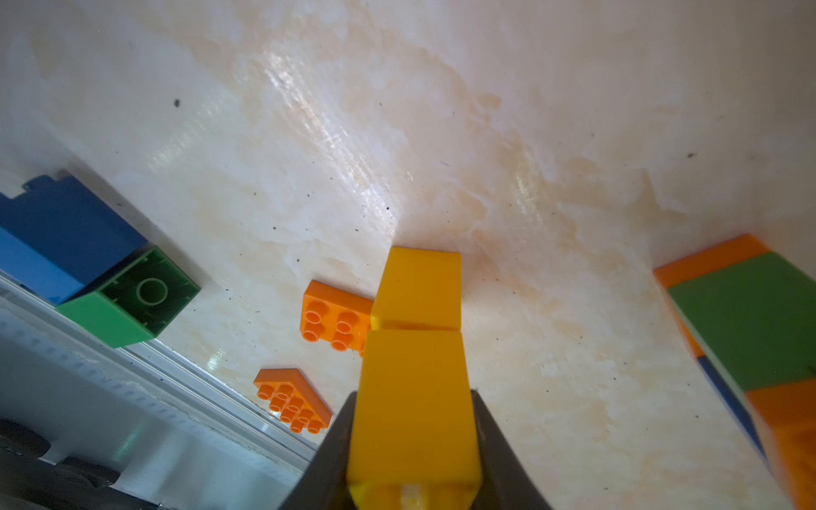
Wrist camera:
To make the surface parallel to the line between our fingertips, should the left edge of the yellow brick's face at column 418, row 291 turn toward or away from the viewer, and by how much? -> Turn it 5 deg away from the viewer.
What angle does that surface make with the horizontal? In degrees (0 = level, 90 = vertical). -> 88 deg.
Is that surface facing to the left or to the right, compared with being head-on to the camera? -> Right.
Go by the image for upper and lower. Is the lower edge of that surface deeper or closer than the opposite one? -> Closer.
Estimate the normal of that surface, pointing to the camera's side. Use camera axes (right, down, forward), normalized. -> x=0.08, y=-0.75, z=-0.65
